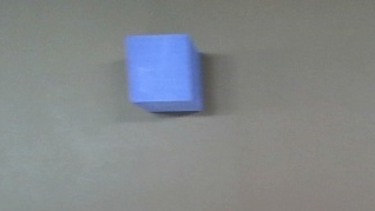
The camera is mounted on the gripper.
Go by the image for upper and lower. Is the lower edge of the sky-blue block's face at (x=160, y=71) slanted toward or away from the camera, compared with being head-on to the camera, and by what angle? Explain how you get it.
Normal (right, down, forward): (-0.19, -0.14, -0.97)
Result: 11 degrees toward
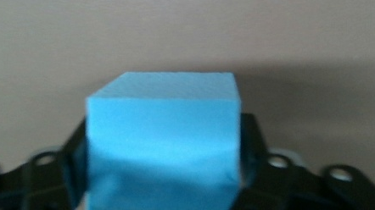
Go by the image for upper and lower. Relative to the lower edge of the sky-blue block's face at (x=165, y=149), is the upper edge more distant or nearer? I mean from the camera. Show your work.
Normal (right, down, forward): (-0.05, 0.18, -0.98)
Result: Nearer
